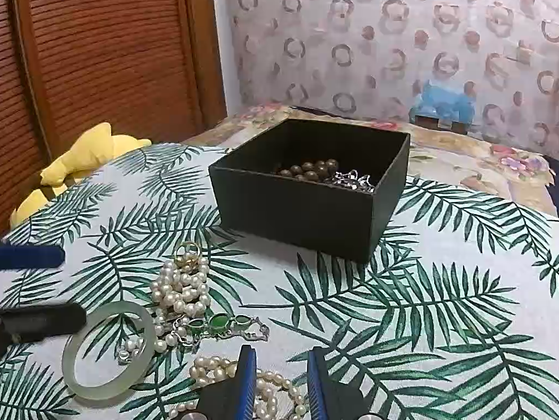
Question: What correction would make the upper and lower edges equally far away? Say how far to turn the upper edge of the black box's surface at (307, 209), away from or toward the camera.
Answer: turn it away from the camera by 35 degrees

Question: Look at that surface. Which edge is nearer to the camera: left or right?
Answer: the right edge

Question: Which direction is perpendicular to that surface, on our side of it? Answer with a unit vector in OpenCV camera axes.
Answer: x=-0.48, y=0.52, z=-0.71

